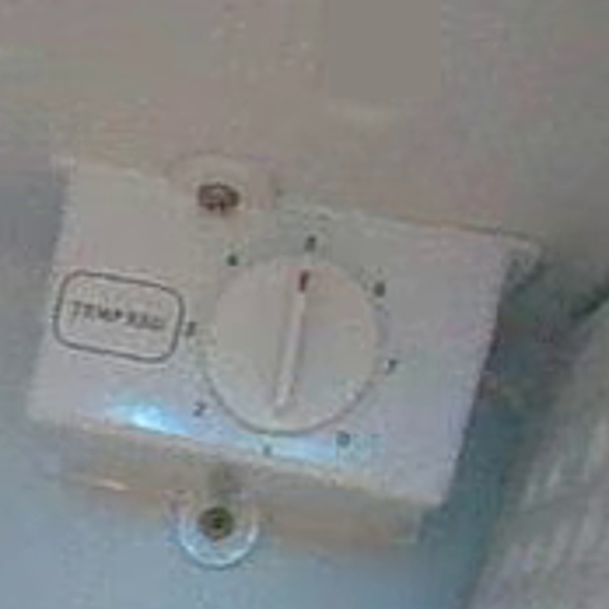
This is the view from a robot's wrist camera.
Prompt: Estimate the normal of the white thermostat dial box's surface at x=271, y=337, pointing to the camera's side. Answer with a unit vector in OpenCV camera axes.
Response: [0.01, -0.10, -0.99]

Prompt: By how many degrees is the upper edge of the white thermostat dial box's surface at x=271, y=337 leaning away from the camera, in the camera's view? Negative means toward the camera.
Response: 5

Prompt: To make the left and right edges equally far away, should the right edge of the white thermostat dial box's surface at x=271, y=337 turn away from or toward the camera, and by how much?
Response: Turn it 1° away from the camera.

